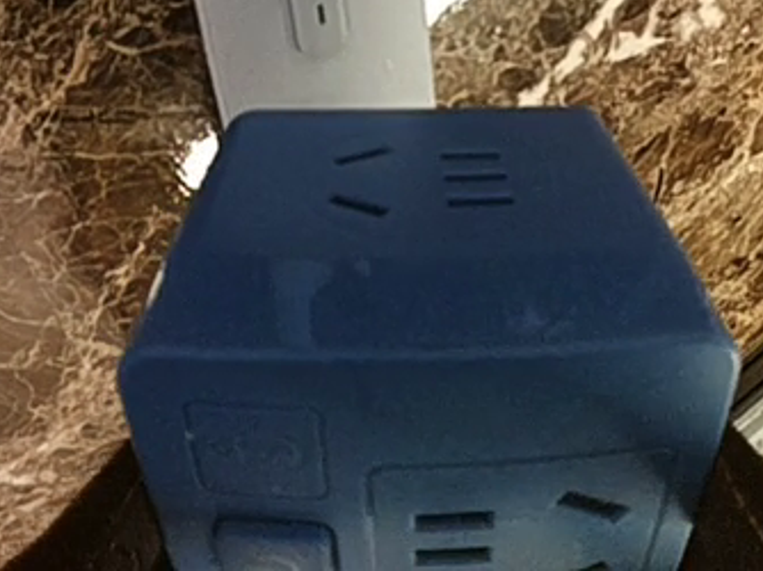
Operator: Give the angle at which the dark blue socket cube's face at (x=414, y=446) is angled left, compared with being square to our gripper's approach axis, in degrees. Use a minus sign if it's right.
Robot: -2
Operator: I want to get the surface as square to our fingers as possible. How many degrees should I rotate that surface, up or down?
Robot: Turn it 9° down.
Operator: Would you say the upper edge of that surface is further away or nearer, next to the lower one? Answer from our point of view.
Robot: Nearer.
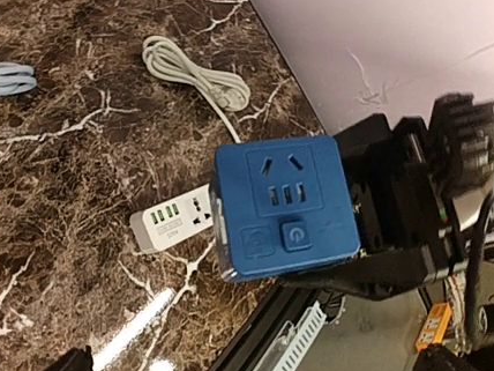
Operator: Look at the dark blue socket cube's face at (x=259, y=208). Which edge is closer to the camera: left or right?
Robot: Left.
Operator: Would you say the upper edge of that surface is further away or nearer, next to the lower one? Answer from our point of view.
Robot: Further away.
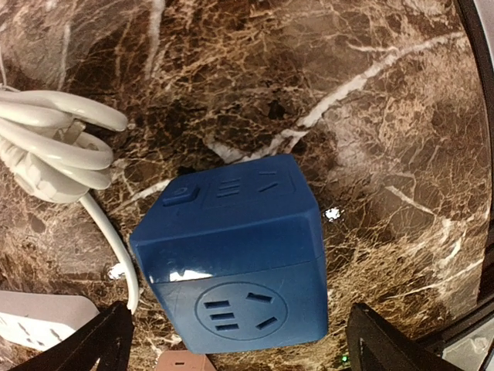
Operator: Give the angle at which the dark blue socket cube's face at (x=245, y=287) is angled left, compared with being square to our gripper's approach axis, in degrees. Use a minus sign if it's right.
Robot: 3
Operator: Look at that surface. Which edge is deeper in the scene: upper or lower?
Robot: Lower.
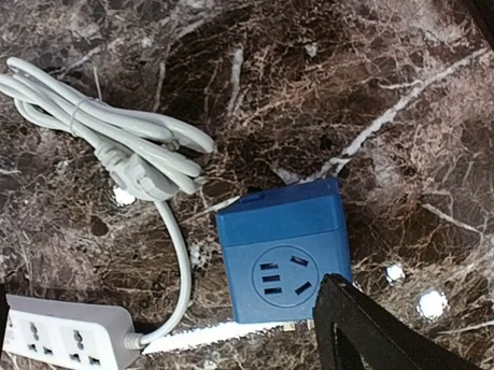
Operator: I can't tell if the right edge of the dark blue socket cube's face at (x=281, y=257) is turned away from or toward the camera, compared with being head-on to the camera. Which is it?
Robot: Toward.
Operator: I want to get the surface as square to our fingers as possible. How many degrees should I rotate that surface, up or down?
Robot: Turn it 29° down.
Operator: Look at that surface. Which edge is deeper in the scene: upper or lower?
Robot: Lower.
